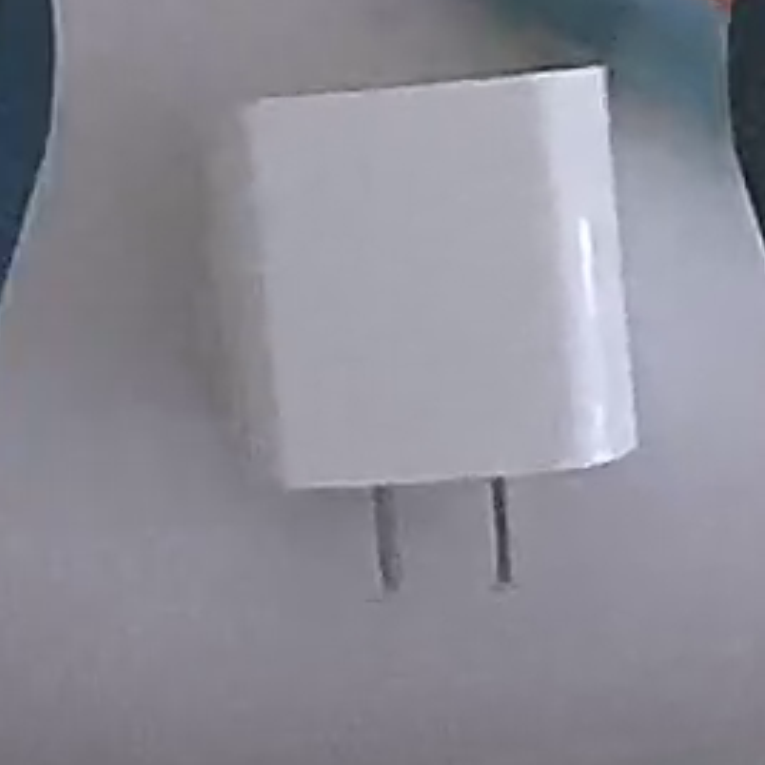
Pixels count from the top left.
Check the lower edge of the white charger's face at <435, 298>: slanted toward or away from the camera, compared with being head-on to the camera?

Away from the camera.

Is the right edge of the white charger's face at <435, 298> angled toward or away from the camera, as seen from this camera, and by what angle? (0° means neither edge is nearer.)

Toward the camera by 2 degrees.

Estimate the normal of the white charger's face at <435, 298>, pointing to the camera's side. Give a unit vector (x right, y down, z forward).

[-0.06, 0.22, -0.97]

